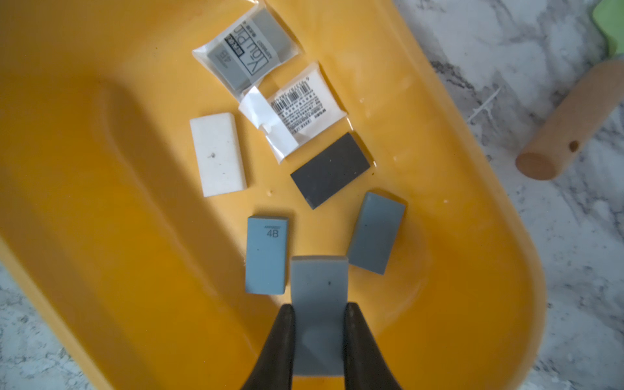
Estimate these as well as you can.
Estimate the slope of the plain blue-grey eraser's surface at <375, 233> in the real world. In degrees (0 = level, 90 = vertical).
3°

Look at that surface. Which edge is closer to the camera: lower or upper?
Upper

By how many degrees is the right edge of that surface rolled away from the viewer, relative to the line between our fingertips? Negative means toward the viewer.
1

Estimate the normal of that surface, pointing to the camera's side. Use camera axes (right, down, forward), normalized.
[0.01, 0.09, -1.00]

